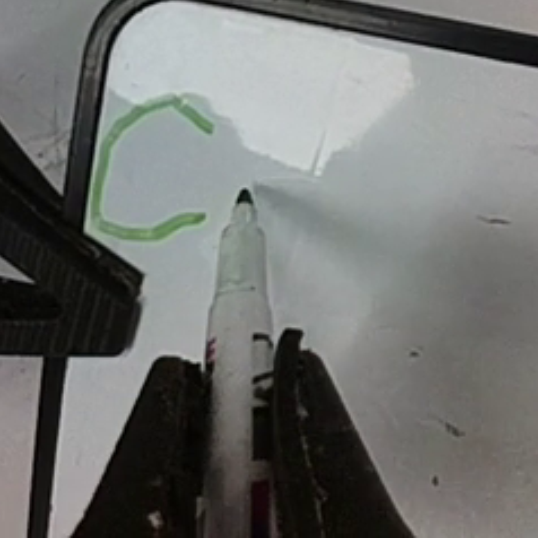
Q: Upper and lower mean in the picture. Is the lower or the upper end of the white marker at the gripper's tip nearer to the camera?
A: the lower end
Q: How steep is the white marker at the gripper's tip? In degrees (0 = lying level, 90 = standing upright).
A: 26 degrees
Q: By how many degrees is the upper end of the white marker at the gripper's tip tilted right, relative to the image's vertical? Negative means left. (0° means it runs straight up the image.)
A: 2
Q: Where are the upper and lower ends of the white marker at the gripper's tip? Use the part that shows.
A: (244, 190) and (234, 537)
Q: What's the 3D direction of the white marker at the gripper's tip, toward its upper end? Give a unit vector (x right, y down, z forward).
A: x=-0.02, y=-0.52, z=0.86
